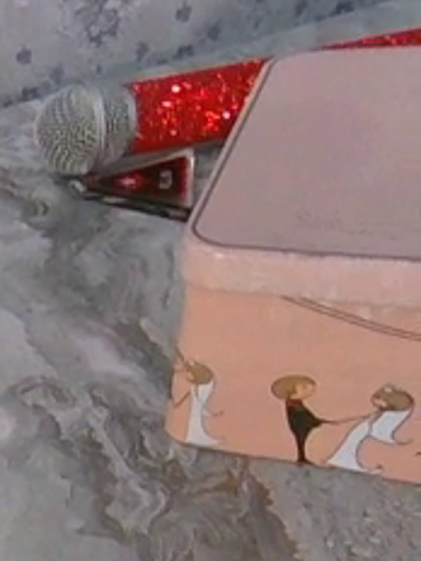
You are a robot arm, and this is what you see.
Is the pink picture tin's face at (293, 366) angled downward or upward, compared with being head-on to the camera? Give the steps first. Normal (right, down, forward): (-0.18, 0.51, -0.84)
Result: Down
